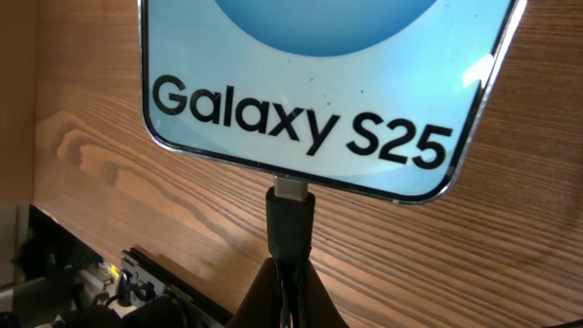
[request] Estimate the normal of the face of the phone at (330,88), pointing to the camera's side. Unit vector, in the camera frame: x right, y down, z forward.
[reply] [-0.18, 0.27, -0.94]
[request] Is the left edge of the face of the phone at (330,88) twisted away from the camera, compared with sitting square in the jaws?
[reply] Yes
